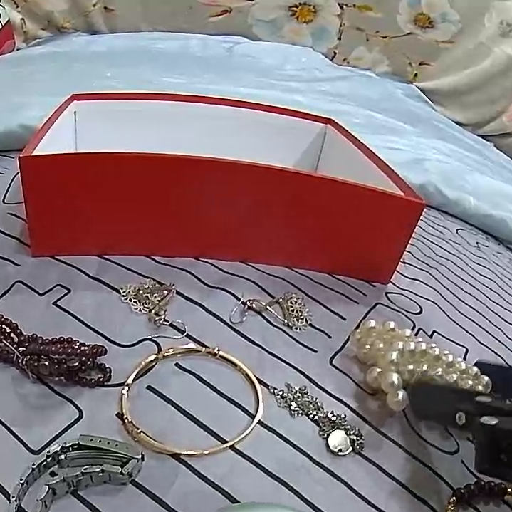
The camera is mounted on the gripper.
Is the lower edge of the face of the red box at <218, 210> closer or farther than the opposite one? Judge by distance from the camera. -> Farther.
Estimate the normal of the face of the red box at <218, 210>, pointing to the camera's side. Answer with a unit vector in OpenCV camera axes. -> (0.15, 0.55, -0.82)
